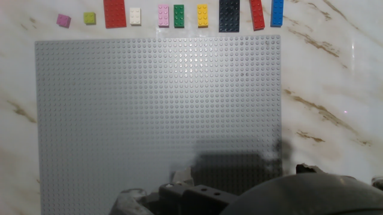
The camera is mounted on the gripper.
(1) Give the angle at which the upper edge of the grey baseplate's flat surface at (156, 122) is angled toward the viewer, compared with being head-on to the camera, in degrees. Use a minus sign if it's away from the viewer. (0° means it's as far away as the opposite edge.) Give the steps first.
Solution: Normal (right, down, forward): x=-0.02, y=0.02, z=-1.00
Result: 4
